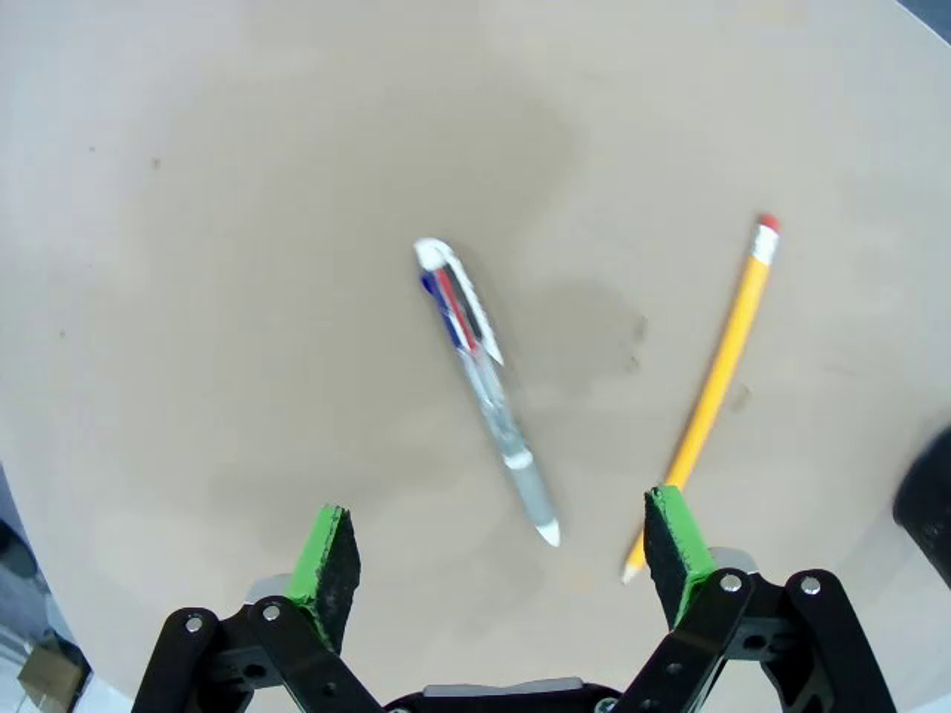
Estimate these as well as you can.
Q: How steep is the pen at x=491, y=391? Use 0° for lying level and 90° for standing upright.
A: 1 degree.
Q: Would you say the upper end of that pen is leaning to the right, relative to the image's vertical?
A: No.
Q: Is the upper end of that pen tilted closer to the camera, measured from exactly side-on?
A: Yes.
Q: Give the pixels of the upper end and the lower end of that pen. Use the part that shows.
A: x=431, y=235 and x=551, y=548
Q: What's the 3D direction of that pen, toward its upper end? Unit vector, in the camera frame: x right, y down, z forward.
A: (-0.33, -0.87, -0.37)
